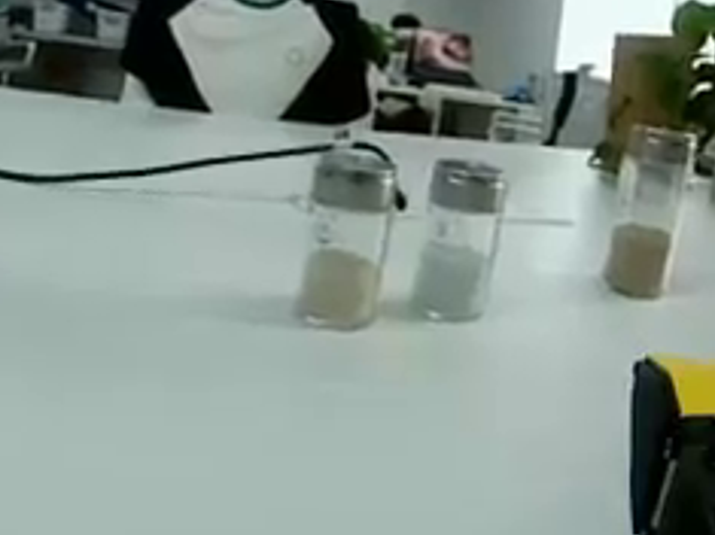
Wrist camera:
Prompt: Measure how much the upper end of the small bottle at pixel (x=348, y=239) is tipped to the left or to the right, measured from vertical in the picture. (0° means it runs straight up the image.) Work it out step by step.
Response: Ends: upper (x=361, y=150); lower (x=334, y=328)
Result: Right by 9°

